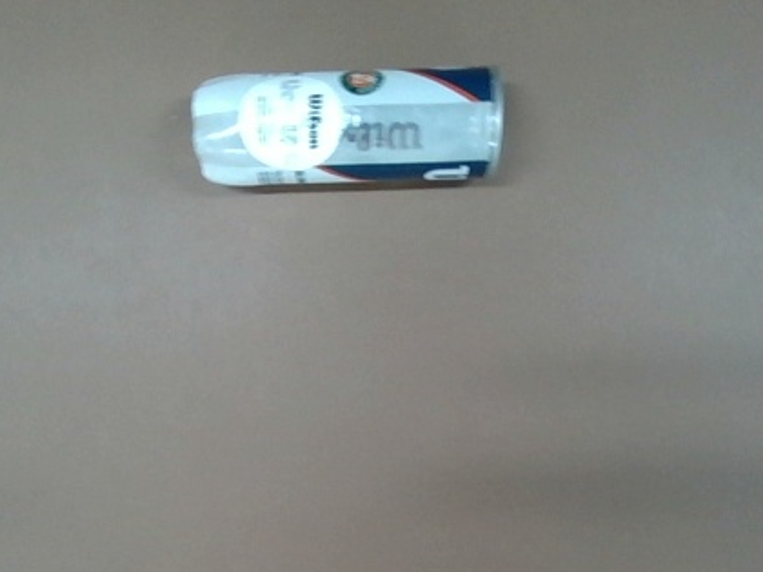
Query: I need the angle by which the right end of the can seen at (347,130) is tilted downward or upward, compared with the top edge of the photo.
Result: 0 degrees
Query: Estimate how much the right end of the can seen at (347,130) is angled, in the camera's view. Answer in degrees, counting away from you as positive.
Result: -2
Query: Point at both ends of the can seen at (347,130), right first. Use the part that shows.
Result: (502,129) and (192,132)
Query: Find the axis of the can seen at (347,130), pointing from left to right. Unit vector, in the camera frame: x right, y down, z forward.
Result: [1.00, 0.01, 0.01]
